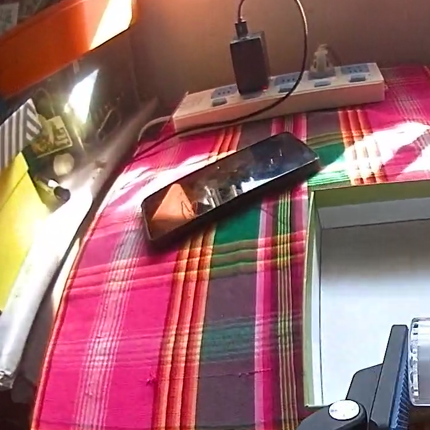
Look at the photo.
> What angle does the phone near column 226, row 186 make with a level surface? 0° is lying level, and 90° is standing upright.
0 degrees
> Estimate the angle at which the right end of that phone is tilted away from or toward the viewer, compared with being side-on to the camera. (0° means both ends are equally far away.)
6 degrees away
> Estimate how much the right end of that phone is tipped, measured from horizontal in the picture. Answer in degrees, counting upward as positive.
26
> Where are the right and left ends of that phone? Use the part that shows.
column 313, row 147 and column 142, row 230
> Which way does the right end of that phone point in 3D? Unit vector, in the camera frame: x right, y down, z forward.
x=0.90, y=-0.43, z=0.04
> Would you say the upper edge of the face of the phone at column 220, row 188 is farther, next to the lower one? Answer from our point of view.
yes
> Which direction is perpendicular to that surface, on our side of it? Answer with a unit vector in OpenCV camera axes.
x=-0.33, y=-0.75, z=-0.57
